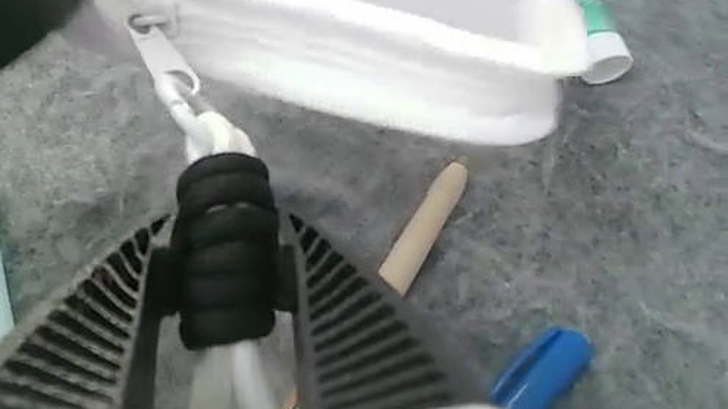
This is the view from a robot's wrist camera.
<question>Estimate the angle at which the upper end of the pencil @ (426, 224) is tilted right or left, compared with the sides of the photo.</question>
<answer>right by 31 degrees</answer>
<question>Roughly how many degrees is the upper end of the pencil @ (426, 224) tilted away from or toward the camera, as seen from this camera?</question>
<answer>away from the camera by 29 degrees</answer>
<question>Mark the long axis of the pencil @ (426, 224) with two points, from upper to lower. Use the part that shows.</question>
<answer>(463, 164) and (389, 286)</answer>
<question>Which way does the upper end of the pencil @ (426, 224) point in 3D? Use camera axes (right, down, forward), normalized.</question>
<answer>[0.50, -0.73, 0.46]</answer>
